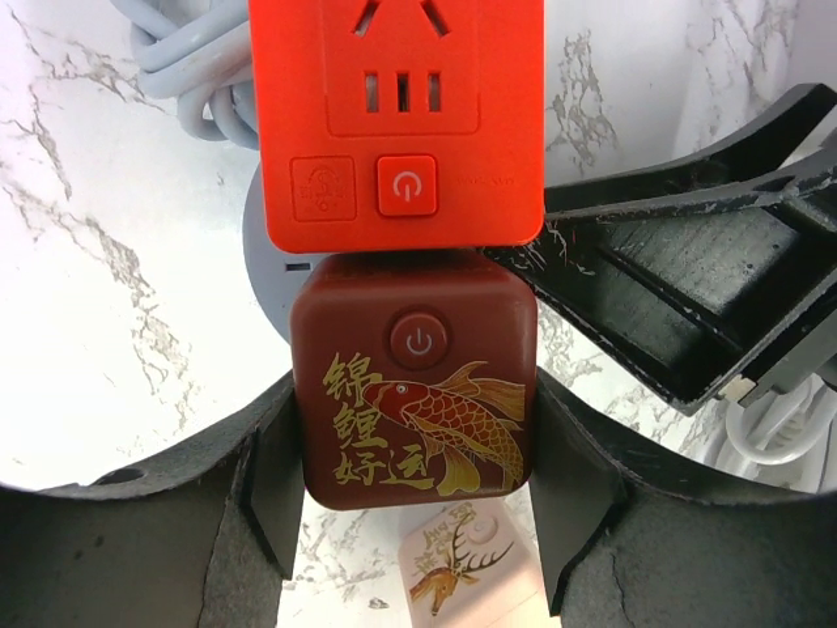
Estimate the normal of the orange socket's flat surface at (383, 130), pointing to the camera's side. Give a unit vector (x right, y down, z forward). [0.09, 0.22, -0.97]
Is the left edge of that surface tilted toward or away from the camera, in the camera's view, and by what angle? 1 deg toward the camera.
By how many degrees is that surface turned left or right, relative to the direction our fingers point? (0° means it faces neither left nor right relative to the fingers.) 8 deg right.
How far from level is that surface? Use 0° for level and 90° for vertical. 6 deg.
